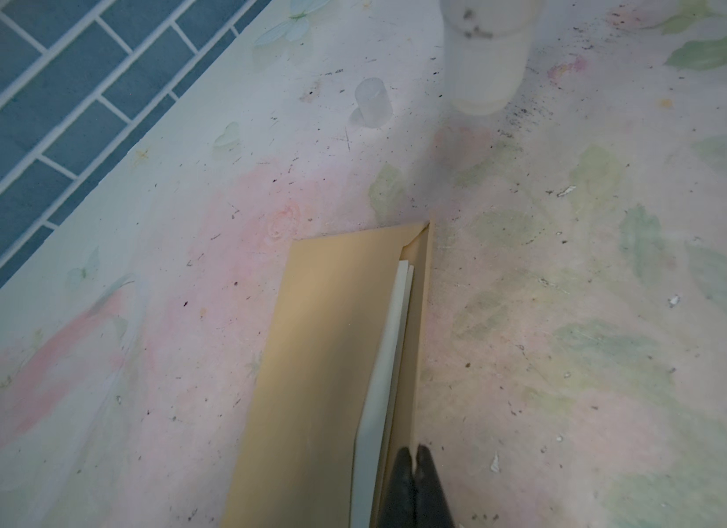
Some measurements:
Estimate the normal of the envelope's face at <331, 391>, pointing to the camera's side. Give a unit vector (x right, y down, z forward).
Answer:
(-0.48, -0.45, -0.75)
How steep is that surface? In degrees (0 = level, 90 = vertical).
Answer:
4 degrees
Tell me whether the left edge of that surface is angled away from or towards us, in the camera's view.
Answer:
Away
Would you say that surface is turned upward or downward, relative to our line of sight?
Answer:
Up
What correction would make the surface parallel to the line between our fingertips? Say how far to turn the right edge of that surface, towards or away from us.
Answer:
Turn it away from us by 21 degrees
